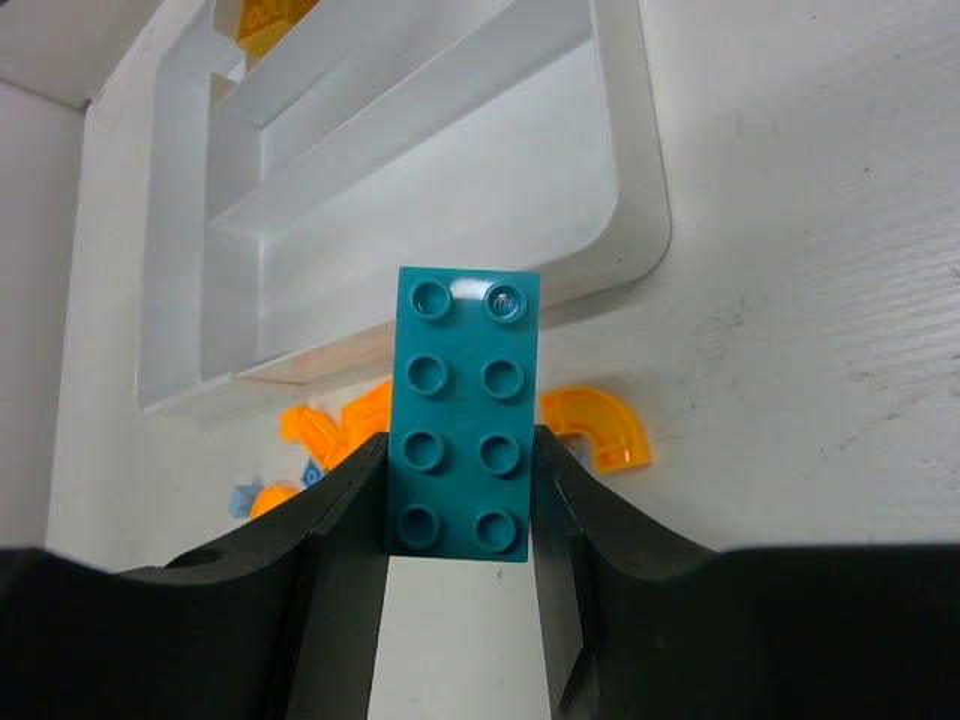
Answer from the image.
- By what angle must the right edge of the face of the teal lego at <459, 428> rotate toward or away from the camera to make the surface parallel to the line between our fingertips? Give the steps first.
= Normal (right, down, forward): (0.00, -0.09, -1.00)
Line between the fingertips: (1.00, -0.01, -0.01)
Result: Turn it 1 deg toward the camera
